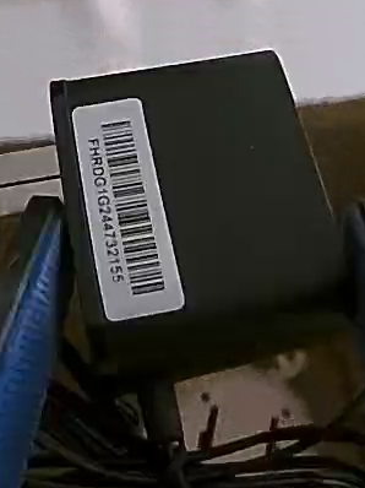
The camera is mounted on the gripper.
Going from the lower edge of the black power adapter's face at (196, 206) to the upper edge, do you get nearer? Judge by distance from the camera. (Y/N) N
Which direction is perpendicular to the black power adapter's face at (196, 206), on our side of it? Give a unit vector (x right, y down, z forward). (-0.04, -0.36, -0.93)
